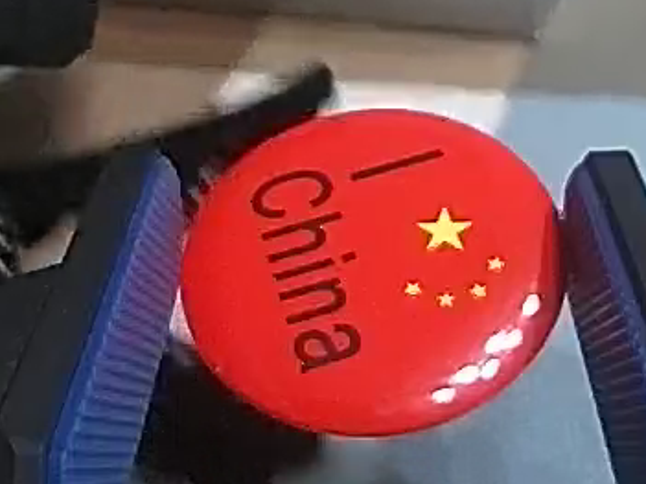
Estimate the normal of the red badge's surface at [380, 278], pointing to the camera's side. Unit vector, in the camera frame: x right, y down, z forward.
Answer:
[-0.08, -0.57, -0.82]
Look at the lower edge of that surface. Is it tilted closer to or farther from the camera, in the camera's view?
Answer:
closer to the camera
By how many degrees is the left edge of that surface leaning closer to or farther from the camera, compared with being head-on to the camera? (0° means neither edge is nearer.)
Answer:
3° farther from the camera
